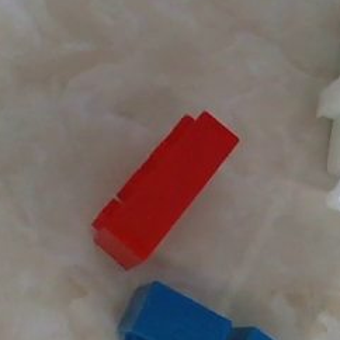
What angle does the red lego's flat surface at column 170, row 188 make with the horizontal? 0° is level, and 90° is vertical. 1°
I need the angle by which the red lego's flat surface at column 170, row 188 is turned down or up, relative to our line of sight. up by 14°
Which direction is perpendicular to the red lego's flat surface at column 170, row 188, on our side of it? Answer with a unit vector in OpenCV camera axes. [0.25, -0.27, -0.93]
